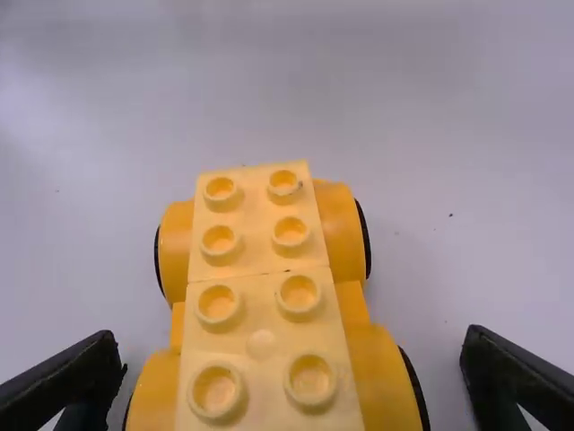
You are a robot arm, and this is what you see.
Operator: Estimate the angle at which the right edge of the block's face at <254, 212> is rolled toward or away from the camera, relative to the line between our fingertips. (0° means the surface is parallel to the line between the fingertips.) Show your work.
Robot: Normal (right, down, forward): [-0.08, -0.65, -0.76]
Line between the fingertips: [1.00, -0.01, -0.01]
Result: 4 degrees toward
